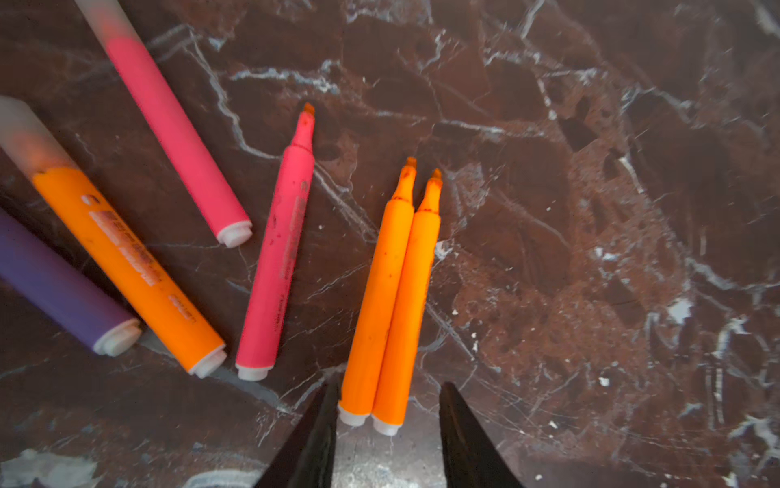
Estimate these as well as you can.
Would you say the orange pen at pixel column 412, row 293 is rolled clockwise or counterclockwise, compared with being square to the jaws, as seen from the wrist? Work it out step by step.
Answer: Ends: upper column 438, row 169; lower column 383, row 434
Axis, lower to upper (right, down, forward): (0.24, -0.95, 0.21)
Fingers: (-0.02, -0.45, 0.89)
Result: Clockwise
